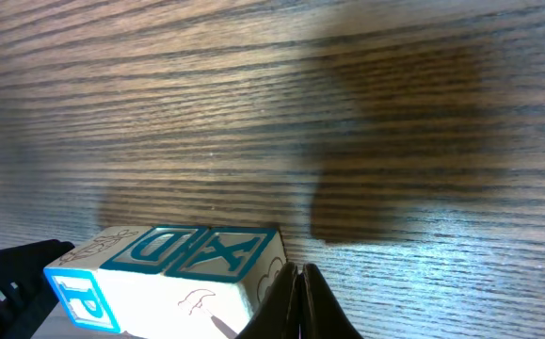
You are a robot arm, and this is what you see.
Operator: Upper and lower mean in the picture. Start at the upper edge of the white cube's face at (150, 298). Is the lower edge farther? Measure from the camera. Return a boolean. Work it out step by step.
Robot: Normal (right, down, forward): [-0.38, 0.34, -0.86]
Result: True
